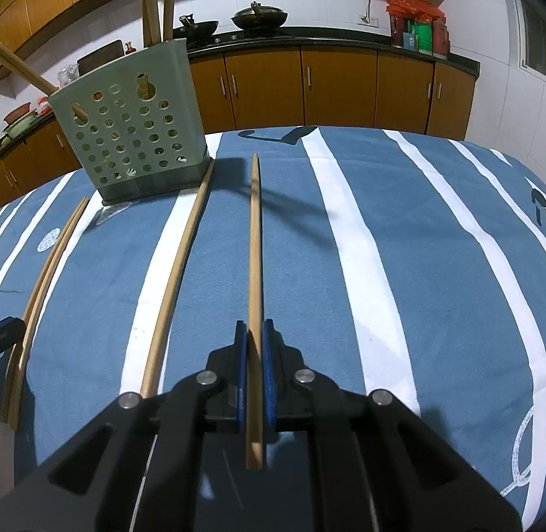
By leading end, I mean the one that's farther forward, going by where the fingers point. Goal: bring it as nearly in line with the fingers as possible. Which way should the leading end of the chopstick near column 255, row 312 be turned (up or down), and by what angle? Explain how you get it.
Ends: upper column 255, row 153; lower column 254, row 470
Axis, lower to upper (right, down, forward): x=-0.04, y=-0.76, z=0.64
Fingers: x=-0.08, y=-0.25, z=0.96
Result: Turn it 35° down
